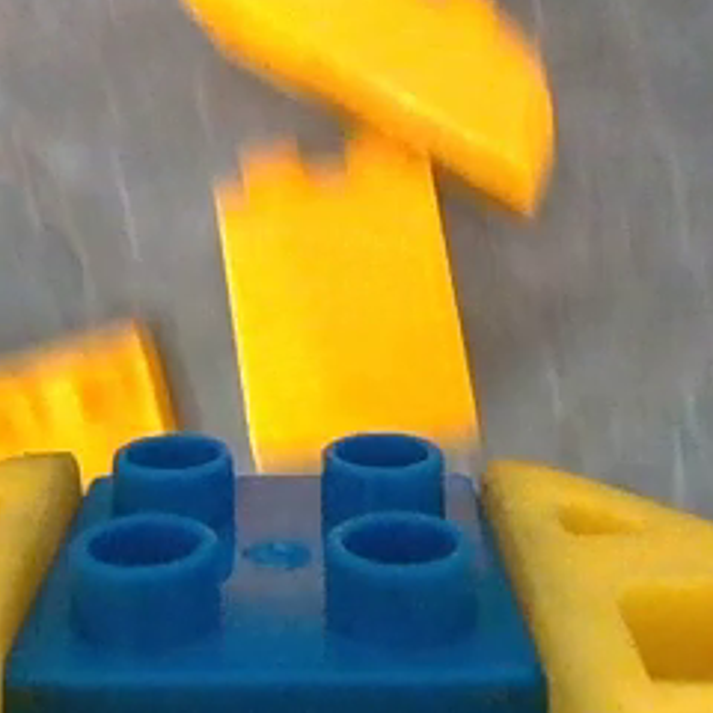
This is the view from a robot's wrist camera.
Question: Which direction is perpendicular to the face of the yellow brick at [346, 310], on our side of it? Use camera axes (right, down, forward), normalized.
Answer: x=-0.11, y=0.00, z=-0.99

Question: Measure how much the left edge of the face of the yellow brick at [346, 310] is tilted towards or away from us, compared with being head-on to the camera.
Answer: away by 7°

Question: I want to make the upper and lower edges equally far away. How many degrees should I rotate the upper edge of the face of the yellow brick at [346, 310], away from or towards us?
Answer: turn it towards us by 2°

